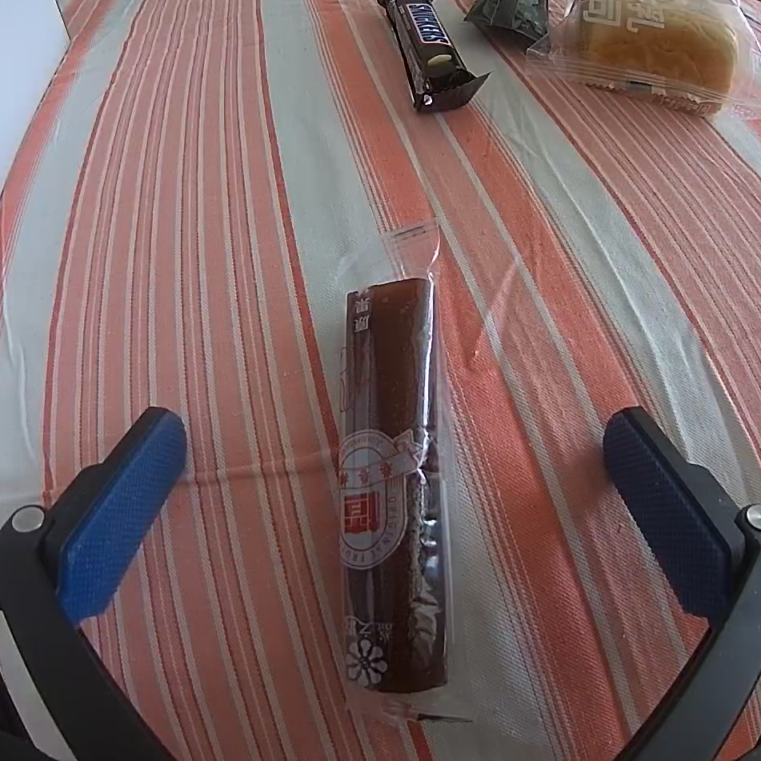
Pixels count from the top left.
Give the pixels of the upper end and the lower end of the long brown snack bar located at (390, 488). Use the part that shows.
(387, 279) and (393, 693)
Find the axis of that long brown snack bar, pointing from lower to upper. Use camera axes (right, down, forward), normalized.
[0.00, -0.91, 0.41]
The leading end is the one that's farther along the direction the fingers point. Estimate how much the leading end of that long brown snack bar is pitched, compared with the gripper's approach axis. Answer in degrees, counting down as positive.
-38
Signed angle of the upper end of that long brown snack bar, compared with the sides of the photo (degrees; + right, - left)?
-1
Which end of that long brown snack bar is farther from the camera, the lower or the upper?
The upper end.
